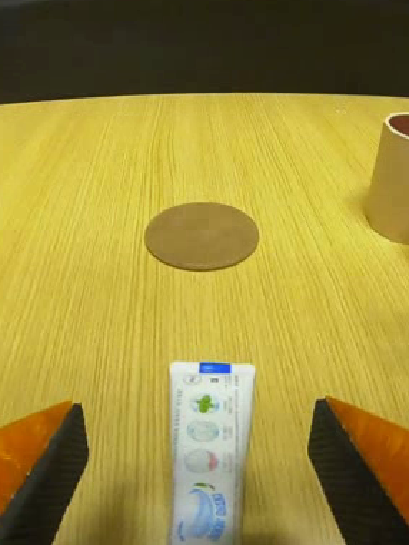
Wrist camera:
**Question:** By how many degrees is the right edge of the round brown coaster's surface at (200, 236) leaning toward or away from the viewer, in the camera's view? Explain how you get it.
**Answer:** Normal (right, down, forward): (0.00, -0.70, -0.72)
Result: Toward by 1°.

